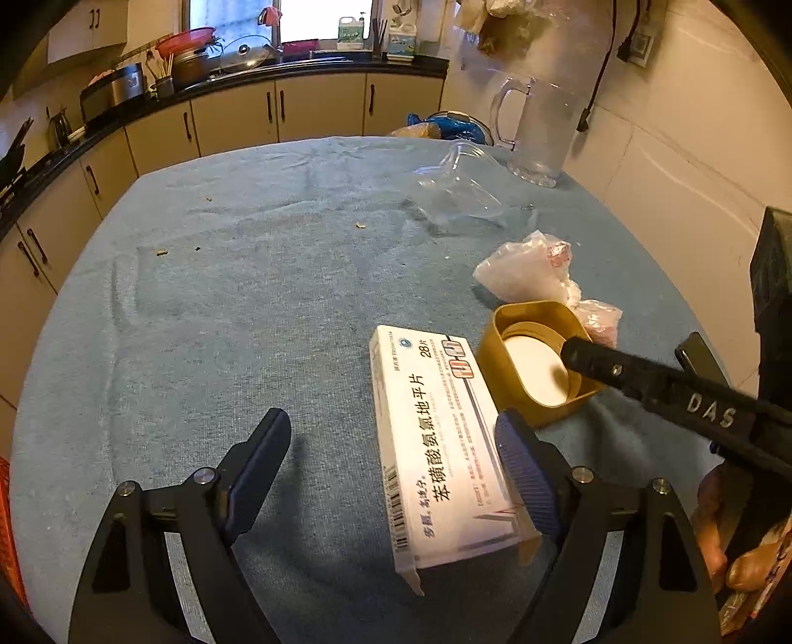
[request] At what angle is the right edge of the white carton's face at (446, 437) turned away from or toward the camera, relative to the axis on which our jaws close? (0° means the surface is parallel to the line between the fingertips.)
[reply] 13 degrees away
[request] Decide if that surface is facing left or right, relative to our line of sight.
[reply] right
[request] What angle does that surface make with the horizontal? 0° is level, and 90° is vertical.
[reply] 12 degrees
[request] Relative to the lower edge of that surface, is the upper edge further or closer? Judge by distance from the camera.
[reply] further
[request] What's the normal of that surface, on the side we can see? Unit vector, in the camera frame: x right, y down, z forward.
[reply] x=0.25, y=-0.72, z=-0.65
